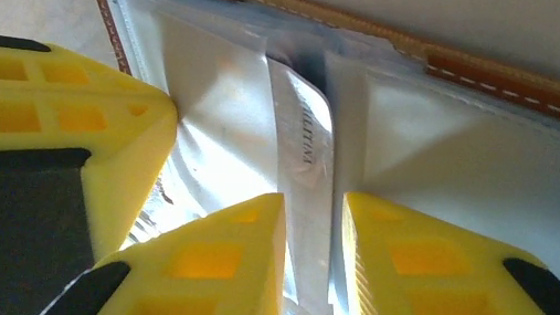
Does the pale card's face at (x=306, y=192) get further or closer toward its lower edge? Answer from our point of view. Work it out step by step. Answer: Normal (right, down, forward): x=-0.61, y=0.57, z=-0.55
Result: further
